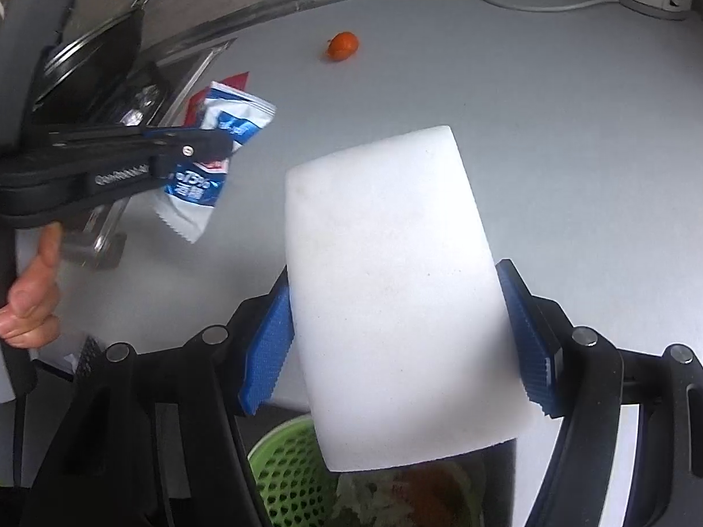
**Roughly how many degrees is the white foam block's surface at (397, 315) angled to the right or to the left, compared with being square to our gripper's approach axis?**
11 degrees left.

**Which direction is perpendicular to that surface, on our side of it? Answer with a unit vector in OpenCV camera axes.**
x=-0.25, y=-0.27, z=-0.93

